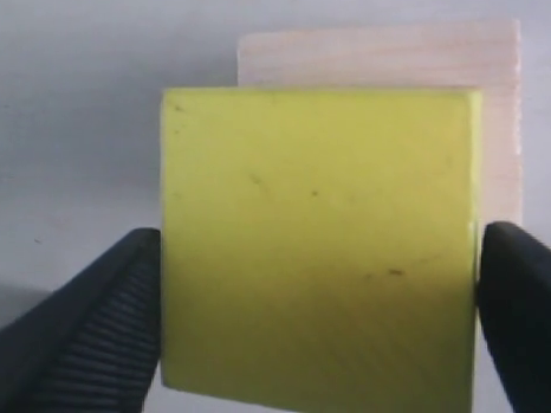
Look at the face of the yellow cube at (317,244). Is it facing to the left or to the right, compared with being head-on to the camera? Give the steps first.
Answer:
Normal (right, down, forward): (-0.28, 0.16, -0.95)
Result: Left
